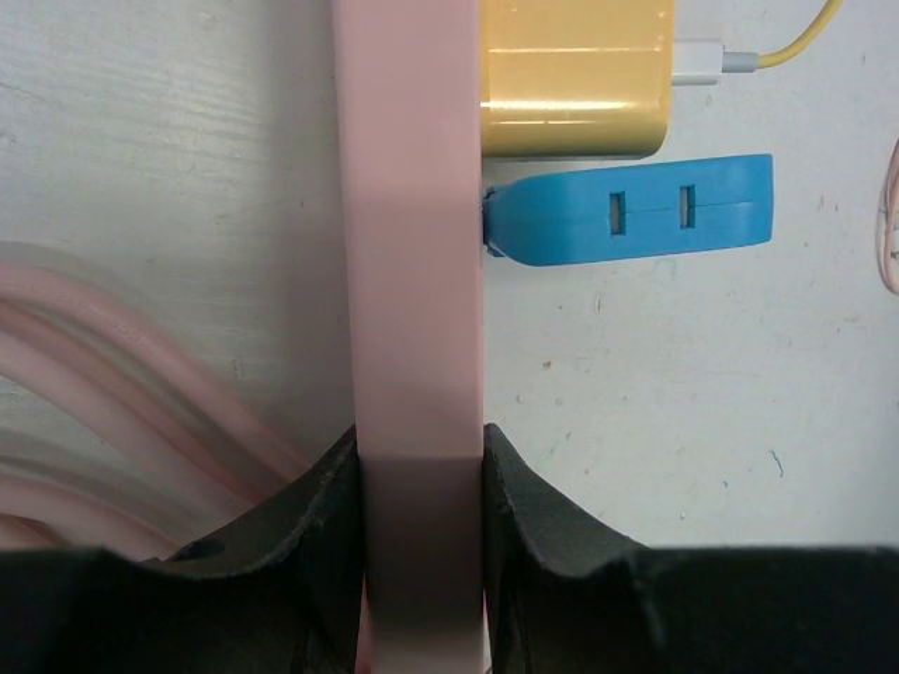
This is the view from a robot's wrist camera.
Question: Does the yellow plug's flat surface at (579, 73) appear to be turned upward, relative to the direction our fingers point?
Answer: yep

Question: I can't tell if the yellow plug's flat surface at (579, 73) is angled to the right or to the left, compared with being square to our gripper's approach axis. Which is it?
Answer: right

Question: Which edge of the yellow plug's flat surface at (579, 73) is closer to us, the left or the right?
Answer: left

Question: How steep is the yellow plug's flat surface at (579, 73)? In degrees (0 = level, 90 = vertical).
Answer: 17°

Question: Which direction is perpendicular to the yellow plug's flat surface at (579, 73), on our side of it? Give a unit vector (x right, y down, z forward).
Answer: (0.22, 0.16, -0.96)

